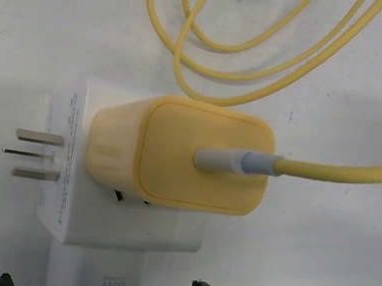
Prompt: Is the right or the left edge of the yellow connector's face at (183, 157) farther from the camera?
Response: Right.

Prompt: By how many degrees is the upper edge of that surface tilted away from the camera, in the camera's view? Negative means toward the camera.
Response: -3

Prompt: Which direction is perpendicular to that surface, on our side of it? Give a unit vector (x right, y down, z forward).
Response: [0.45, 0.01, -0.89]

